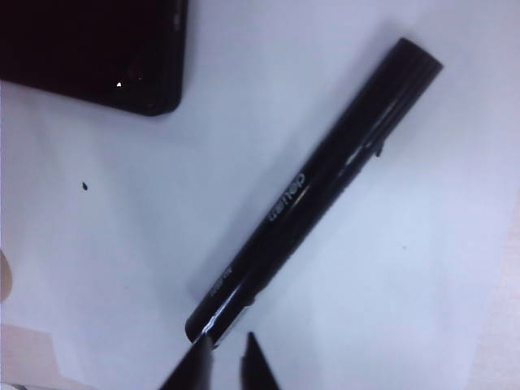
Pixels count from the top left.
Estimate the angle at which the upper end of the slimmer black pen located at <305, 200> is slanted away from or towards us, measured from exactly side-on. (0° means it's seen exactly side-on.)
27 deg towards
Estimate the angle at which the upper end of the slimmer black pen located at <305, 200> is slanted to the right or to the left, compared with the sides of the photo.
38 deg right
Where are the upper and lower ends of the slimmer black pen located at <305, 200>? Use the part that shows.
<423, 50> and <193, 342>
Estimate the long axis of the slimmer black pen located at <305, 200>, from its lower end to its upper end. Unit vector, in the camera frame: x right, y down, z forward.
x=0.53, y=-0.74, z=-0.42
